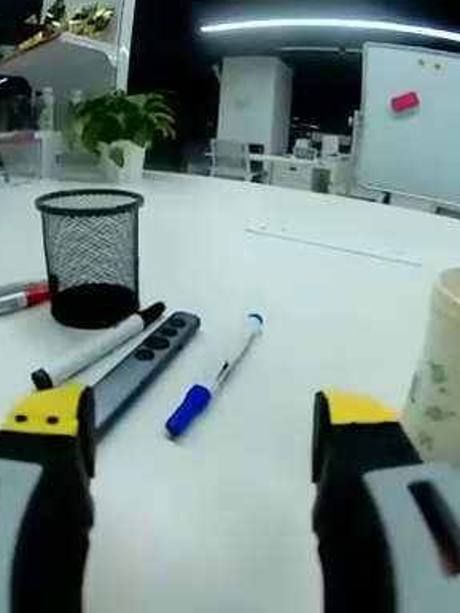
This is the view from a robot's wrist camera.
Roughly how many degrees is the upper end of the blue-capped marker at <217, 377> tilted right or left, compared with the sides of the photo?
40 deg right
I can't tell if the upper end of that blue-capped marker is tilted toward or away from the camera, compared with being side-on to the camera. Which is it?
away
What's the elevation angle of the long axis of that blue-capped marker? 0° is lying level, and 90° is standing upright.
1 deg
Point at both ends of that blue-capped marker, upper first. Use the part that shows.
<263, 318> and <168, 434>
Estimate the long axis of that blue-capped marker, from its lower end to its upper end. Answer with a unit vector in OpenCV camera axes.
x=0.40, y=-0.38, z=0.83
